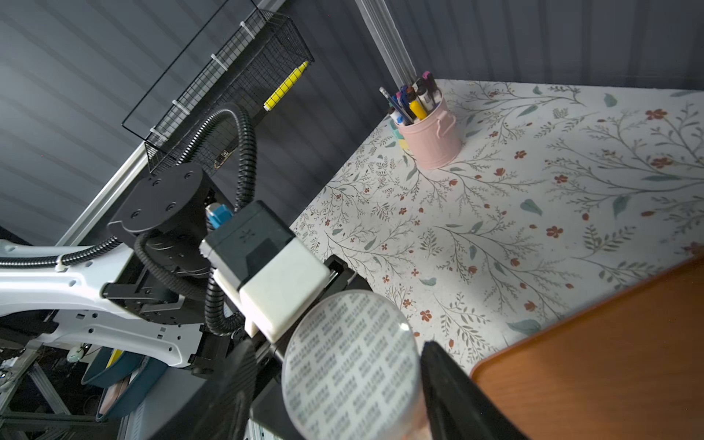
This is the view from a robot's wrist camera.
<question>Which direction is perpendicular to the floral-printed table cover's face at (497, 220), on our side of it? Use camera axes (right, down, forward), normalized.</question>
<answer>x=-0.57, y=-0.51, z=-0.64</answer>
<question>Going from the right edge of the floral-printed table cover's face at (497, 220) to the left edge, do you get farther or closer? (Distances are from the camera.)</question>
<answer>farther</answer>
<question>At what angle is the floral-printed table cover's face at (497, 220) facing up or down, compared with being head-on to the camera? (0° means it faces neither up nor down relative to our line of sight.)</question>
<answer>31 deg up</answer>
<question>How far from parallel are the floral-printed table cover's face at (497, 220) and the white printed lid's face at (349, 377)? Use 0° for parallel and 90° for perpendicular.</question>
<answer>31 deg</answer>
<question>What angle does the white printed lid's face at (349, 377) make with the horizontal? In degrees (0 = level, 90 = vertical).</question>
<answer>31 deg</answer>
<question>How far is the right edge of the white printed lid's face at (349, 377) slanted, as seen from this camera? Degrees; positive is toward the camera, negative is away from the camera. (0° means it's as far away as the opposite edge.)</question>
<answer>4</answer>
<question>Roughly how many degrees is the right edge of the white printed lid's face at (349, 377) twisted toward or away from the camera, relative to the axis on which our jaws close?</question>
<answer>6 deg toward</answer>
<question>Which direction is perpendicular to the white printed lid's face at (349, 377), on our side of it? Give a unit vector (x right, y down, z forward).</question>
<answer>x=-0.07, y=-0.57, z=-0.82</answer>
